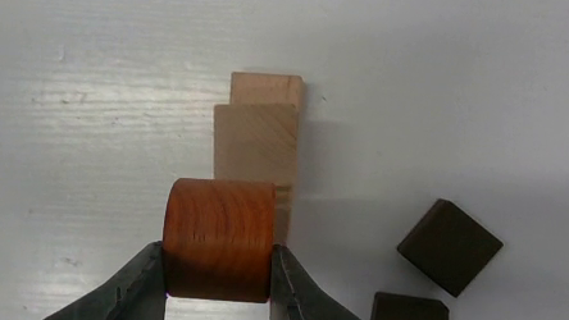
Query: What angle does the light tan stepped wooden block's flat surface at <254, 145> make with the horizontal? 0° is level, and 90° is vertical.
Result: 1°
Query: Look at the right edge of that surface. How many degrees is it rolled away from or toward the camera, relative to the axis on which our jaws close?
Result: 6° toward the camera
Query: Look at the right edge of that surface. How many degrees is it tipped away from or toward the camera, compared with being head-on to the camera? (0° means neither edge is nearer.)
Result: 4° toward the camera
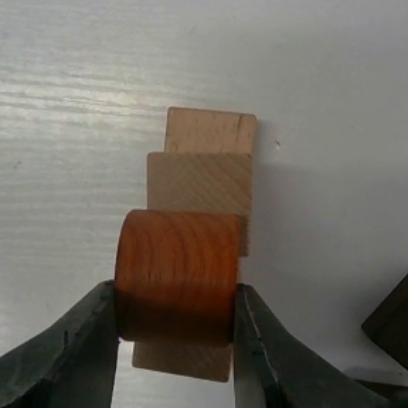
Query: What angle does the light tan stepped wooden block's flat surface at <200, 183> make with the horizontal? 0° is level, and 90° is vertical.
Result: 8°
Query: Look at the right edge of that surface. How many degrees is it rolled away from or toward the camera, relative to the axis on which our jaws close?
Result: 4° toward the camera
